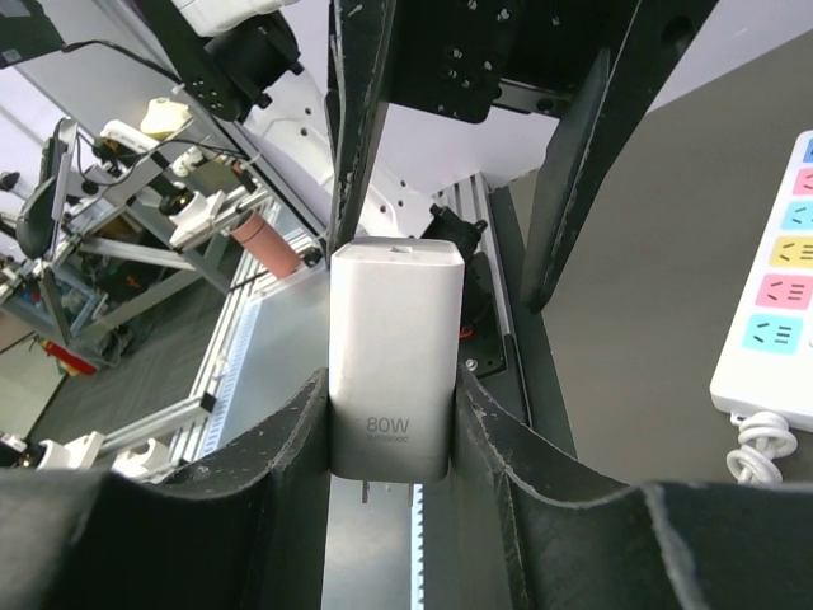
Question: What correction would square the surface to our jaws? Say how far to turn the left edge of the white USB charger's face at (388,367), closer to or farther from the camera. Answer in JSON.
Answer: {"turn": "closer", "degrees": 2}

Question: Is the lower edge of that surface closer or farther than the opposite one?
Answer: farther

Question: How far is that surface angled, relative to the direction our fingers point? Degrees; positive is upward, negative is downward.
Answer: 39

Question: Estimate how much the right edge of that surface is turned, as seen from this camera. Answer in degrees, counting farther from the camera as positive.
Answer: -3

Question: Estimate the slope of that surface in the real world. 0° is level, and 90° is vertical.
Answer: 61°

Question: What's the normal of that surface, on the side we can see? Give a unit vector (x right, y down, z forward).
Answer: x=-0.01, y=0.18, z=-0.98

